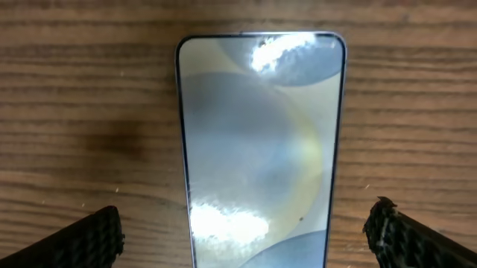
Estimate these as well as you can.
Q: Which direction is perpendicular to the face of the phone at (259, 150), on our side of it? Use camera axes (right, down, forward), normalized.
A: (0.02, 0.22, -0.98)
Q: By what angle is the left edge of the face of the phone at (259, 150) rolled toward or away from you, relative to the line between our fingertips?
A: 2° toward
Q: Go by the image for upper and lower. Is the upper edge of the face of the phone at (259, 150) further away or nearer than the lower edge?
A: nearer
